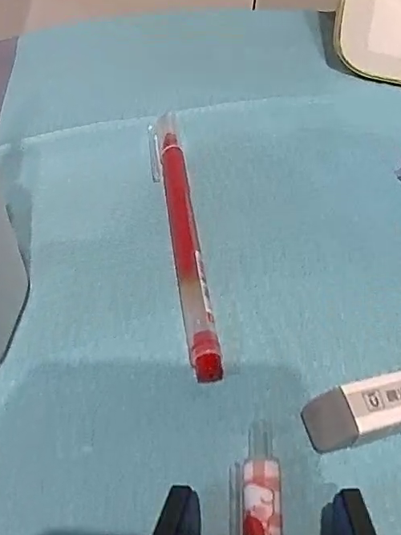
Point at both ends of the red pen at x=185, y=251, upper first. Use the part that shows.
x=167, y=118 and x=208, y=383

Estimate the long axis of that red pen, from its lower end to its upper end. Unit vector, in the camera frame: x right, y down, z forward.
[-0.13, -0.72, 0.69]

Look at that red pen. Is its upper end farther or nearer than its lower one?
Farther

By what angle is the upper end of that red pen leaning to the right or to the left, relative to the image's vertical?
To the left by 9°

